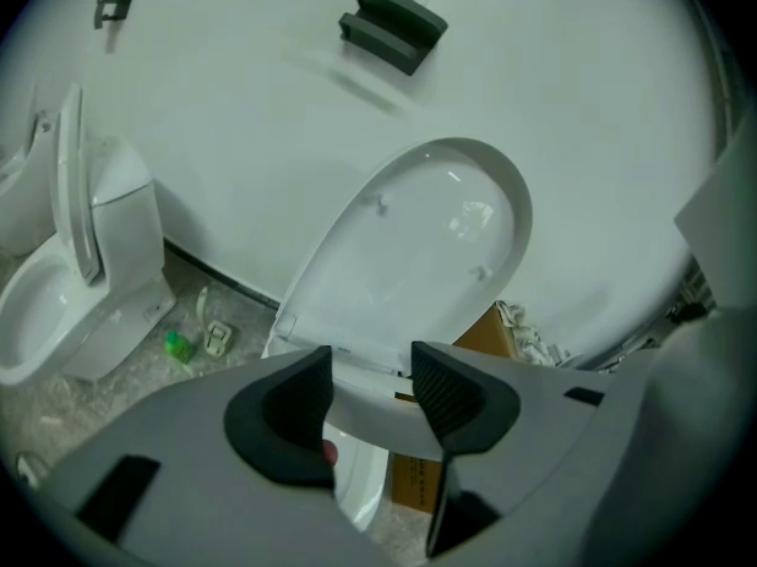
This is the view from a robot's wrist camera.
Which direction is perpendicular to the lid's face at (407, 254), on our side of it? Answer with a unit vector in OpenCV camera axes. (0.04, 0.62, -0.78)
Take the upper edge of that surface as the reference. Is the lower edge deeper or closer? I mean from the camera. Deeper
